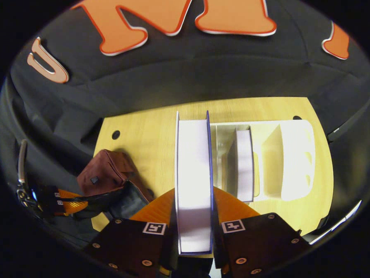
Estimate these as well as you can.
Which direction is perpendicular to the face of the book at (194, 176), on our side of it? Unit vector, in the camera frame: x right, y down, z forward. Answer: [-0.07, -0.33, -0.94]
